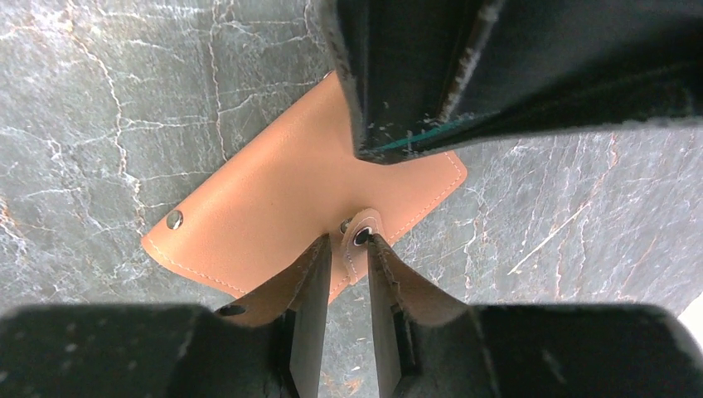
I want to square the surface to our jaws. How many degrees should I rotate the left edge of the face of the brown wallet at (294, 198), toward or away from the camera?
turn it away from the camera by 17°
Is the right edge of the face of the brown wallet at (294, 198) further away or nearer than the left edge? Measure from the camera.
further away
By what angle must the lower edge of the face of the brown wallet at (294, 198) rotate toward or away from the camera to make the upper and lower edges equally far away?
turn it toward the camera by 25°
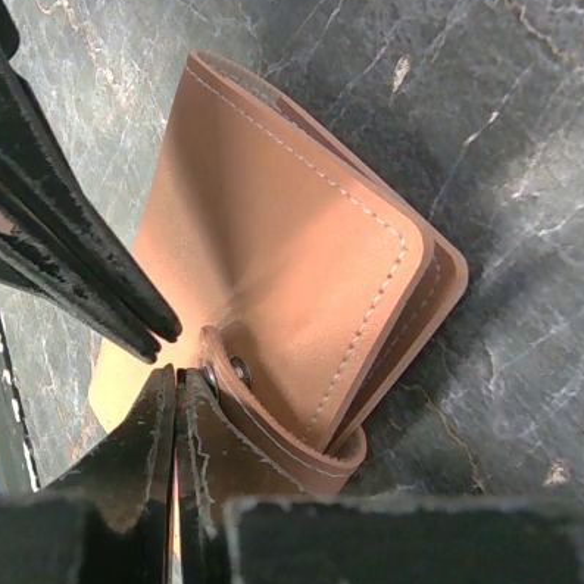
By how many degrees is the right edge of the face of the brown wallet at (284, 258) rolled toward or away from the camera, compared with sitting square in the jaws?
toward by 55°
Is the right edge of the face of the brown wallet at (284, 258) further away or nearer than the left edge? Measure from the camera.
nearer
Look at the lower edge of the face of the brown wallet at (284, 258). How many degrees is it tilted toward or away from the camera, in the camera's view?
away by 4°
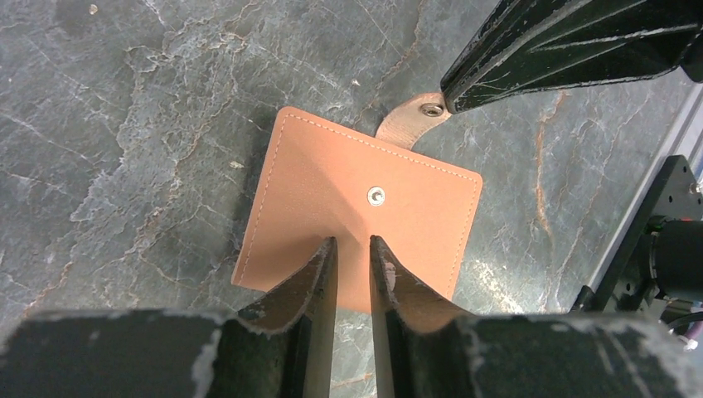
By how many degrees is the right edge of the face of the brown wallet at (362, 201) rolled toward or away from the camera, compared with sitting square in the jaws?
away by 18°
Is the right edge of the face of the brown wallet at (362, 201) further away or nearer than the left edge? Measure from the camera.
further away
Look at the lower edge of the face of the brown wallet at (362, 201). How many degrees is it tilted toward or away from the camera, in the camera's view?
away by 4°
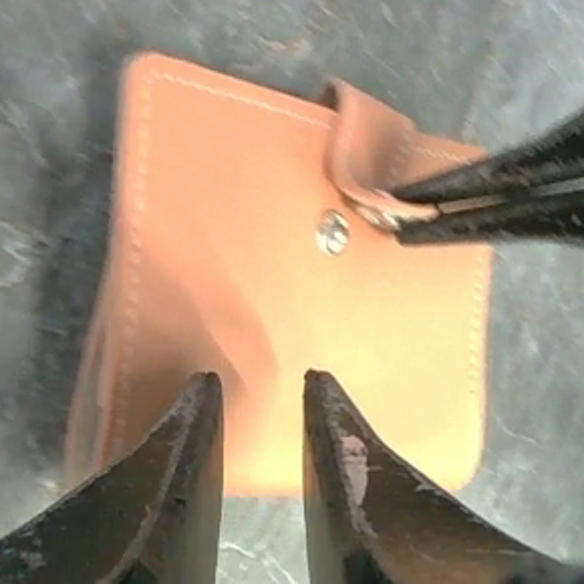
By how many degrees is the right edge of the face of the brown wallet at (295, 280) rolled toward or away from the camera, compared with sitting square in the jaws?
away by 39°
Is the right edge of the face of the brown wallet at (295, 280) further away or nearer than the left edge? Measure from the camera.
further away
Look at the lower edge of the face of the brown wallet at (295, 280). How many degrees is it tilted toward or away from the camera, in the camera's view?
away by 2°
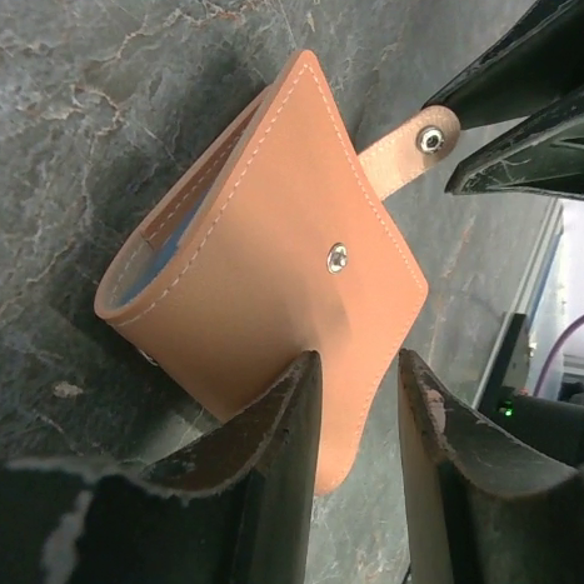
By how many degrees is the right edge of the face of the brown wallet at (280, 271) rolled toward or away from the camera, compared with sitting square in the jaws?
away by 57°
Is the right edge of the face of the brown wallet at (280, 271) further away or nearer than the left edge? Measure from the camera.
further away
